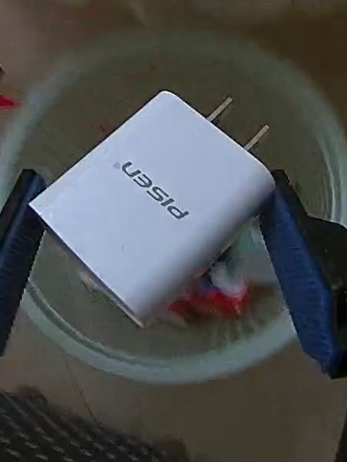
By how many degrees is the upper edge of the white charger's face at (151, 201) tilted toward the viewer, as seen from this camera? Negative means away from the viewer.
-20
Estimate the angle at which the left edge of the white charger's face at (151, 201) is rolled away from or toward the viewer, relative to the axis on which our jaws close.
Toward the viewer by 1 degree.
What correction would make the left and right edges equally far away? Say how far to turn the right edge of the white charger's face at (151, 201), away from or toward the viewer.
Turn it toward the viewer by 1 degree.
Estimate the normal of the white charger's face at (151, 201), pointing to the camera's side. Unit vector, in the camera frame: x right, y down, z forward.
x=0.06, y=-0.29, z=-0.95
